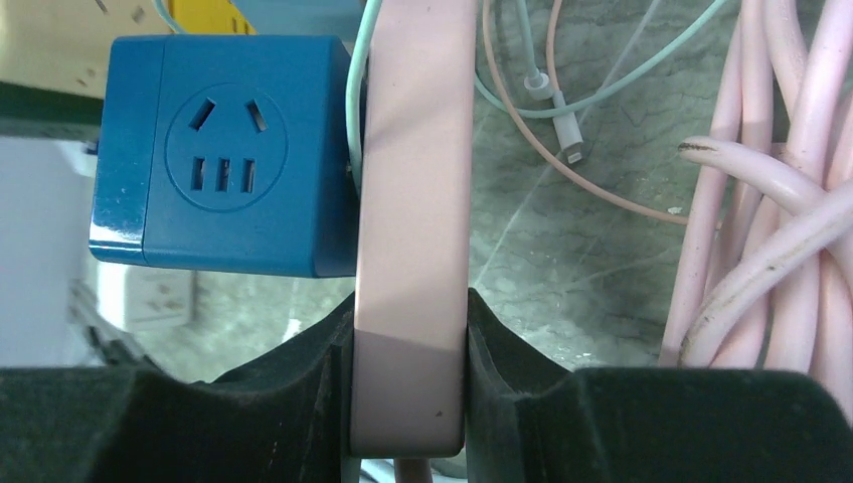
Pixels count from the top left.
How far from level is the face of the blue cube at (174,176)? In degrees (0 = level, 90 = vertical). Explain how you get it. Normal (right, down, forward): x=-0.09, y=-0.08, z=-0.99
Up: x=-0.63, y=0.02, z=-0.77
Result: 35°.
